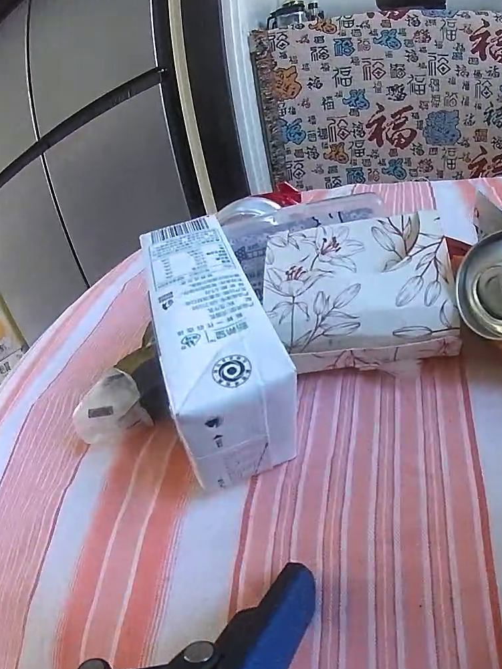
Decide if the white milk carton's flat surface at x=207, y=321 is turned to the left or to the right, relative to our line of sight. Left
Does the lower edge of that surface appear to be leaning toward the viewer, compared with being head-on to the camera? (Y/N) Y
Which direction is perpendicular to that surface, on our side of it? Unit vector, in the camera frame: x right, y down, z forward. (-0.12, -0.73, -0.68)
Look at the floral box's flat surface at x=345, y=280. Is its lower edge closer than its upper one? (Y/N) Y
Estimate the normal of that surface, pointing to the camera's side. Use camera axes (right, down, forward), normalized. (-0.27, -0.56, -0.78)
